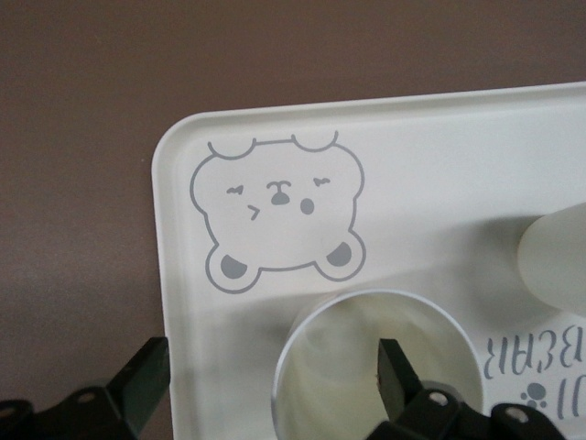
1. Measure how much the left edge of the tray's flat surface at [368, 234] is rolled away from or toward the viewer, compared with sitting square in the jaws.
Toward by 4°
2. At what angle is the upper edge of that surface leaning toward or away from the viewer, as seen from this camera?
Away by 4°
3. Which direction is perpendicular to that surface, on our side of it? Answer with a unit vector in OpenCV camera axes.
x=0.05, y=-0.10, z=-0.99
